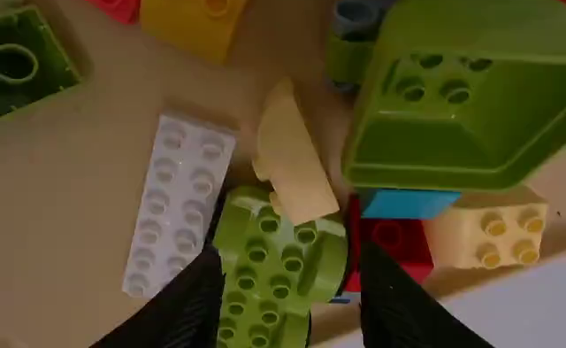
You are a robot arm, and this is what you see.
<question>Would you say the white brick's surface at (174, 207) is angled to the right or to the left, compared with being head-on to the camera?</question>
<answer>To the left</answer>
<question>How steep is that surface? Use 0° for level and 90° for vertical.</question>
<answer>7 degrees</answer>
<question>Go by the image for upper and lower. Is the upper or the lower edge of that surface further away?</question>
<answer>The lower edge</answer>
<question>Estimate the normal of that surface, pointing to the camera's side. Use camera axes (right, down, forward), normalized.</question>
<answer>[-0.08, 0.39, -0.92]</answer>
